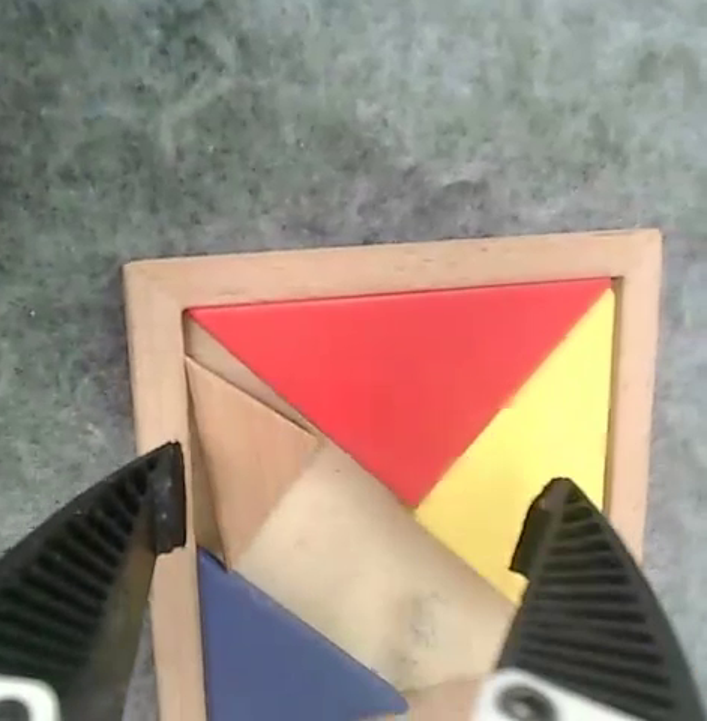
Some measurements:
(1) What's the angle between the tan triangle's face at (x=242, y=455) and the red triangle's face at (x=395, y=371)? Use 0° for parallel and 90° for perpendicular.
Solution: 1°
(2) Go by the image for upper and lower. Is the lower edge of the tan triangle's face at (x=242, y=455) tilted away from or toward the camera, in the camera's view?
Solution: Away from the camera
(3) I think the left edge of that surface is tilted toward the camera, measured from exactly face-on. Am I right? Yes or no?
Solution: Yes
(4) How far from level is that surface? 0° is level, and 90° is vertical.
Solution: 1°
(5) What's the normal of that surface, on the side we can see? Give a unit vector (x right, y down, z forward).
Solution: [0.40, 0.19, -0.90]
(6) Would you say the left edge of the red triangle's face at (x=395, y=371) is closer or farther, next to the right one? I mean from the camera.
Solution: Closer
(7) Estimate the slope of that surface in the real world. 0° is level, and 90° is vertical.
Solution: 1°
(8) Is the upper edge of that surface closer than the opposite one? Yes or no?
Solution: Yes
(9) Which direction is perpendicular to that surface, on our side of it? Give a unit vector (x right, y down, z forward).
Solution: [0.39, 0.18, -0.90]
